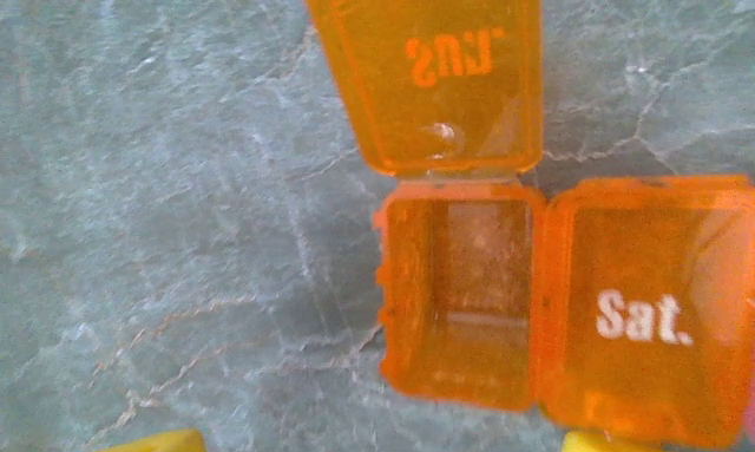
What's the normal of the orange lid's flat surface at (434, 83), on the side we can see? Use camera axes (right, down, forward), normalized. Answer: (-0.27, 0.71, -0.65)
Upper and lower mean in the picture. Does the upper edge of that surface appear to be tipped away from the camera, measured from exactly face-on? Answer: no
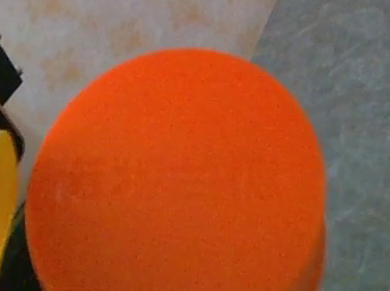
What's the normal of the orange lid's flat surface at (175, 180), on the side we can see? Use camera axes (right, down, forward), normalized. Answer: (-0.18, -0.35, -0.92)
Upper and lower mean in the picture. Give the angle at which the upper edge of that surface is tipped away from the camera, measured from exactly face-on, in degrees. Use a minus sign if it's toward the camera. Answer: 18
